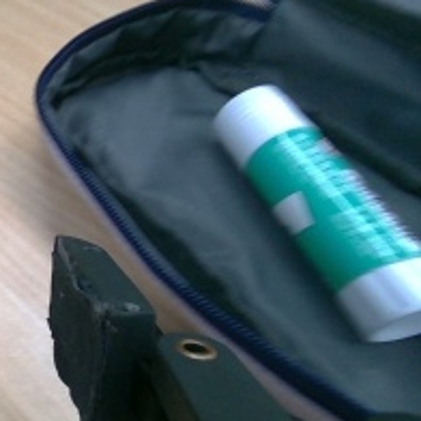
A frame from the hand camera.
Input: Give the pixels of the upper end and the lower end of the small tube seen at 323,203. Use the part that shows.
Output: 241,93 and 420,332
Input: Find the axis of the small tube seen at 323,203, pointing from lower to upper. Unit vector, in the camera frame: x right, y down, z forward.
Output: [-0.38, -0.76, 0.53]
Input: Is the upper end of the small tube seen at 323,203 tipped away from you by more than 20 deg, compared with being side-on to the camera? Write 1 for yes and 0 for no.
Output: 1
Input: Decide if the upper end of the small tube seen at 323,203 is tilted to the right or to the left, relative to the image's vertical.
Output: left
